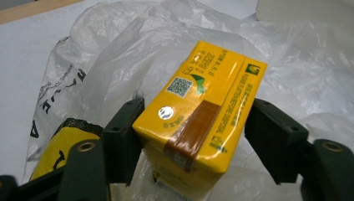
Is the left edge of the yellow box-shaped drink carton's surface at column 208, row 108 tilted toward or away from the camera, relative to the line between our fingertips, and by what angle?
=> 0 degrees.
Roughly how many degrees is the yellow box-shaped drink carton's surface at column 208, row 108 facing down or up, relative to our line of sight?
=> Up by 31 degrees.
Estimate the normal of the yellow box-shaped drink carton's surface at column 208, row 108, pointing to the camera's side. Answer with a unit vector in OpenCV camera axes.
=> x=0.00, y=-0.55, z=-0.84
